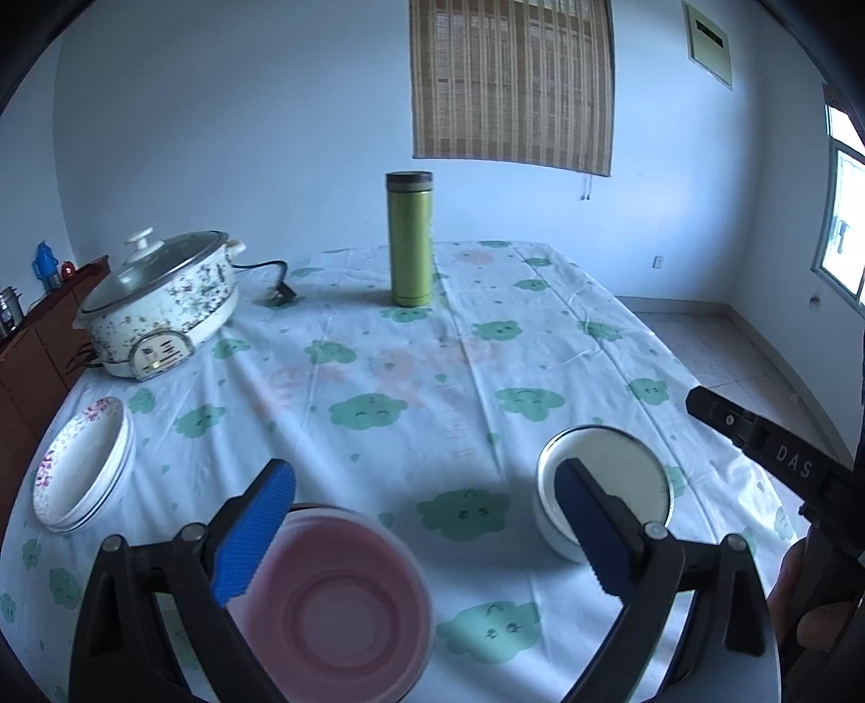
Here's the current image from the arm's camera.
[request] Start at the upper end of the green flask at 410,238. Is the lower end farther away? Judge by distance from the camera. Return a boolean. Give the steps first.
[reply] Ends: lower 412,306; upper 408,171
Axis, upper to lower (right, down, forward): x=0.00, y=0.81, z=0.58
Result: True
